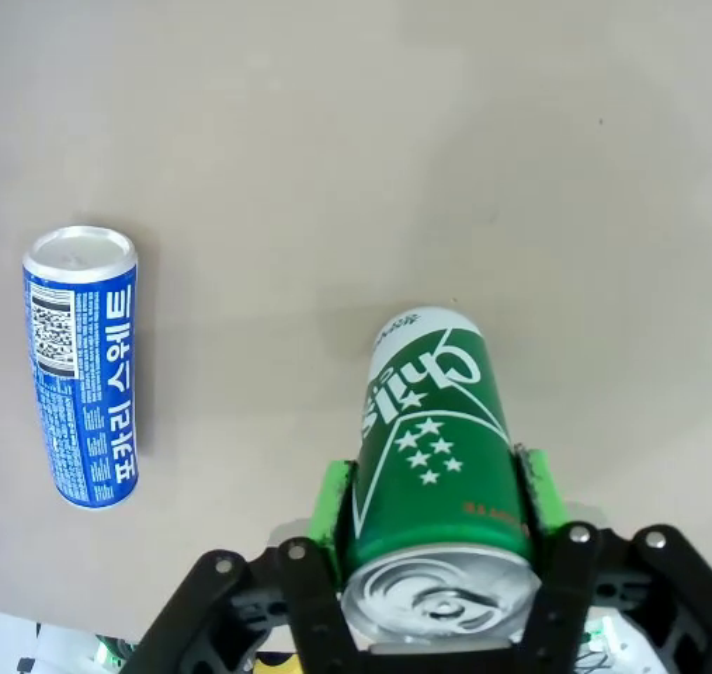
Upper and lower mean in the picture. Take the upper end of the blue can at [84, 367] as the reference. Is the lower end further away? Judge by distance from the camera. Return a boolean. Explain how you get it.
Ends: lower [103, 507]; upper [82, 226]
Axis, upper to lower (right, down, forward): [-0.23, 0.85, 0.47]
Result: True
